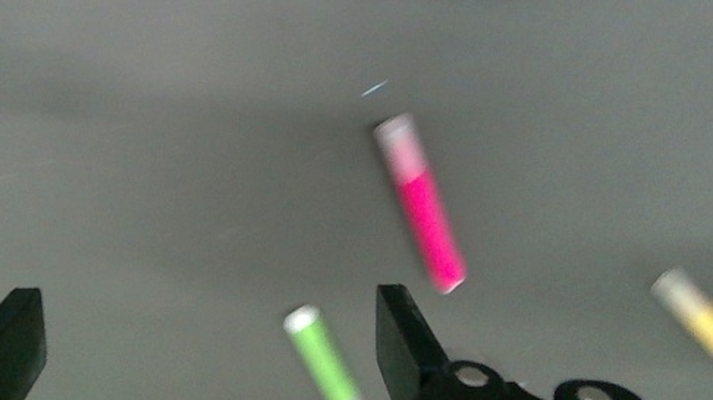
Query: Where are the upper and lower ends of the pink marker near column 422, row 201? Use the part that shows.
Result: column 391, row 118 and column 454, row 290
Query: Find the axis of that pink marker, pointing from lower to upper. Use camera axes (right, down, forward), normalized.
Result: x=-0.31, y=-0.74, z=-0.60
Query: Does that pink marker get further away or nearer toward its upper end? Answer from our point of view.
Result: Nearer.
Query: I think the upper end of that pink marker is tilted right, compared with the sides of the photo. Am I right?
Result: No.
